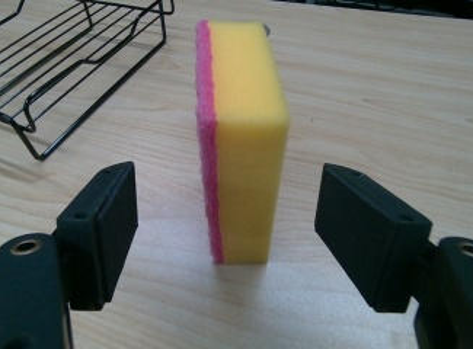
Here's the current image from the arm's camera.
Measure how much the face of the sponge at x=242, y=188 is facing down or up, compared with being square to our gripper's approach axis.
down by 32 deg
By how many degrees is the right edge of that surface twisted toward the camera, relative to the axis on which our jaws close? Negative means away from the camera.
-1
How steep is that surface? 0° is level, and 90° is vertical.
89 deg
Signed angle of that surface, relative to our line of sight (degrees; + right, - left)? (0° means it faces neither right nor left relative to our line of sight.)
9
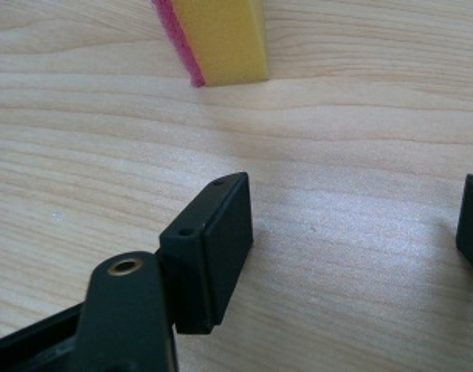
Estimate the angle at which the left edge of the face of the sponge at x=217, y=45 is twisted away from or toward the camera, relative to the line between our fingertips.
toward the camera by 9 deg
